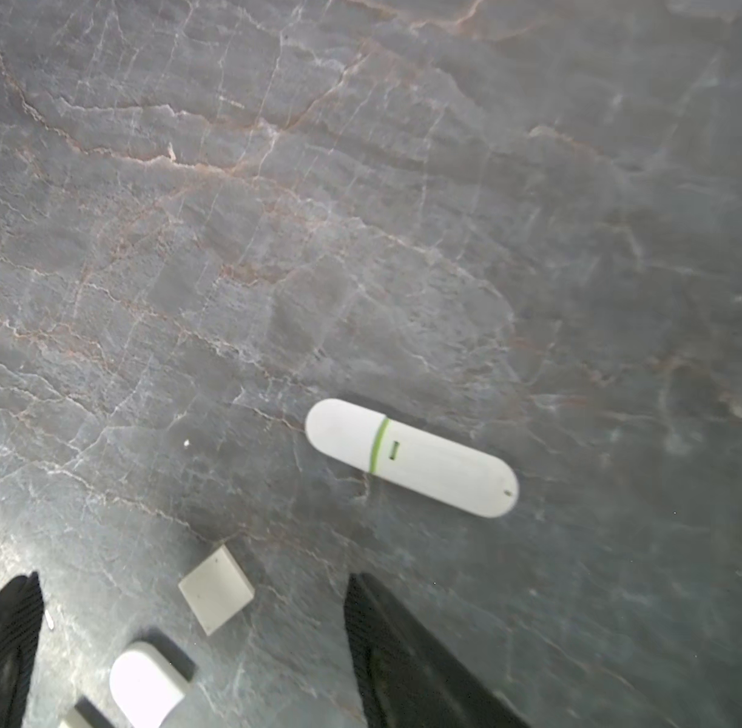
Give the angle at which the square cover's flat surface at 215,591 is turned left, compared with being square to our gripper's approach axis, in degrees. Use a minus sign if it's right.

14

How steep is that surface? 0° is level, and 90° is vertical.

1 deg

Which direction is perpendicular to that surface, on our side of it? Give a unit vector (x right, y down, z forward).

(0.21, -0.21, -0.96)

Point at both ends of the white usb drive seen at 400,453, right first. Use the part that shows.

517,500 and 307,415

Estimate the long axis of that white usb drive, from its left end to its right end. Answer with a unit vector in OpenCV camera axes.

(0.93, 0.34, 0.17)

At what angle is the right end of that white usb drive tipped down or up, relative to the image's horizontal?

Down by 22 deg

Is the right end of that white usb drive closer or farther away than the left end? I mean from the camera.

Farther away

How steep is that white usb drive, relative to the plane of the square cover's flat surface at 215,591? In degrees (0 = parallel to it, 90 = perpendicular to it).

2 deg

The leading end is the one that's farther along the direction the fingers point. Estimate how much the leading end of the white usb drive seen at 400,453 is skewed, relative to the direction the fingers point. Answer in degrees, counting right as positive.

-70

